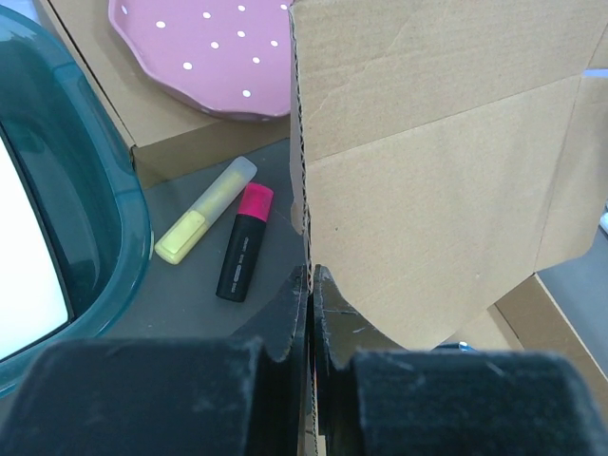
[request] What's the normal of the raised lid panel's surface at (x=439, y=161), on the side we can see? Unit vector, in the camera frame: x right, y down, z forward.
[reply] [0.52, 0.39, -0.76]
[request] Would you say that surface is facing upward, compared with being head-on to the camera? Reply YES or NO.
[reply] NO
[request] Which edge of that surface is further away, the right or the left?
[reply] Right
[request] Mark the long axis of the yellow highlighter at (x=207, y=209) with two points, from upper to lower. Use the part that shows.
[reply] (x=251, y=161) and (x=162, y=259)
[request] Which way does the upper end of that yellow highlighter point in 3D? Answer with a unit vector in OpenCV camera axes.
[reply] [0.49, -0.71, 0.51]
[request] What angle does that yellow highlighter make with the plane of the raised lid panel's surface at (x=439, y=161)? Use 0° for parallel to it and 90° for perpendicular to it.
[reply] 24°
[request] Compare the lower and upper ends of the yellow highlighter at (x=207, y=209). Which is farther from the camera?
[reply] Upper
